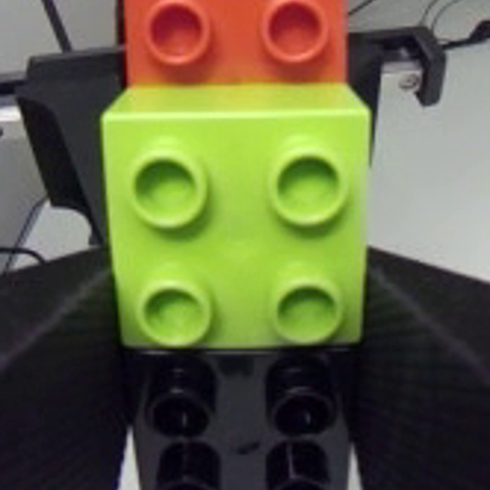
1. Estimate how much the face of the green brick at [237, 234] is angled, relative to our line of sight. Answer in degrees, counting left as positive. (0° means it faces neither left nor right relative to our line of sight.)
0
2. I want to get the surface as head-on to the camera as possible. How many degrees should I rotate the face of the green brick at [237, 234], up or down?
Turn it up by 19°
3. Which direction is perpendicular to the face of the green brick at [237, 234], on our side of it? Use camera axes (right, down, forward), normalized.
(0.00, 0.34, -0.94)
